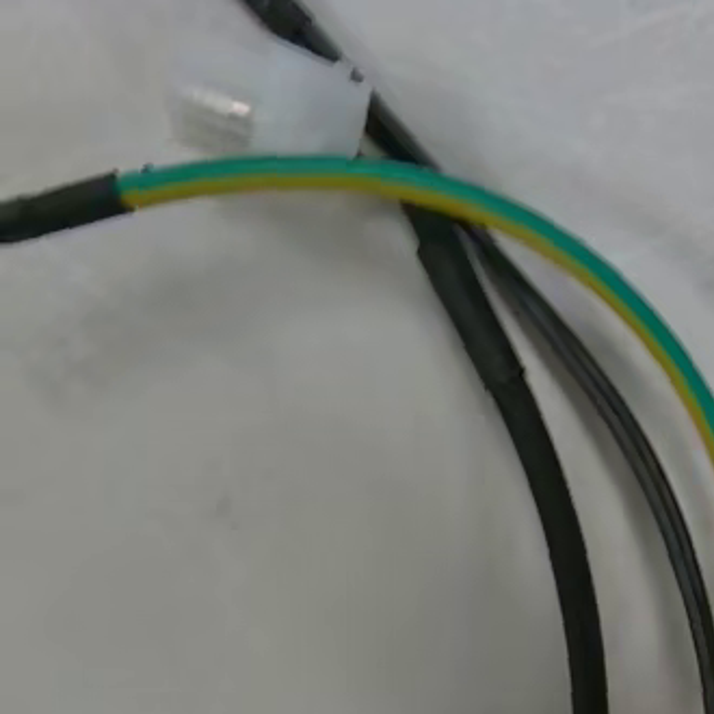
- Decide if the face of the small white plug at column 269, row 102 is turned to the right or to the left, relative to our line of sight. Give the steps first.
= Normal (right, down, forward): [-0.26, 0.00, -0.97]
Result: left
